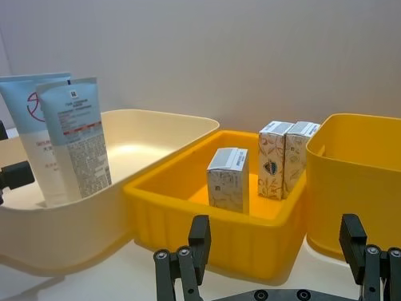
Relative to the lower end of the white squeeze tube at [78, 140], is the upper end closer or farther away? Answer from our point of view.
Closer.
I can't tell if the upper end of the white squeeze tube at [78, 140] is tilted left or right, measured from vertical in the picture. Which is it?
Left.
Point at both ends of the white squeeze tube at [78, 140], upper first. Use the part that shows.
[62, 80] and [92, 196]
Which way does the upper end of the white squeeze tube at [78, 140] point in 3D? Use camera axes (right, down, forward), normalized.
(-0.14, -0.96, -0.23)
